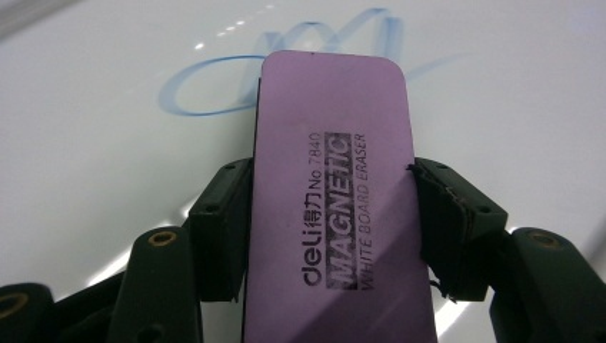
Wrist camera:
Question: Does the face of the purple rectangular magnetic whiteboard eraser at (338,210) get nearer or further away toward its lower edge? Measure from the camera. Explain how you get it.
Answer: Normal (right, down, forward): [0.08, -0.34, -0.94]
Result: Nearer

